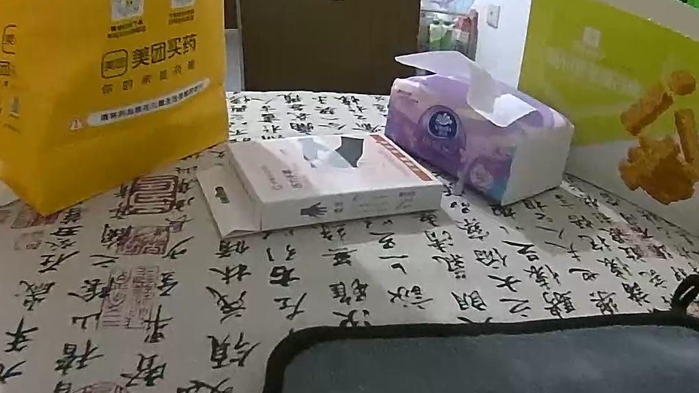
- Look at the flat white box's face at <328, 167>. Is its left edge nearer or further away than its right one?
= nearer
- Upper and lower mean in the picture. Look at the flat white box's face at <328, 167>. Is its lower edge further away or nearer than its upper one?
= nearer
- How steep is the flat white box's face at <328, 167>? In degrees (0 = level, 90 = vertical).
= 1 deg
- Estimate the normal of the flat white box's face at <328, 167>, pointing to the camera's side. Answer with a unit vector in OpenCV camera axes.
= (0.12, -0.87, -0.48)
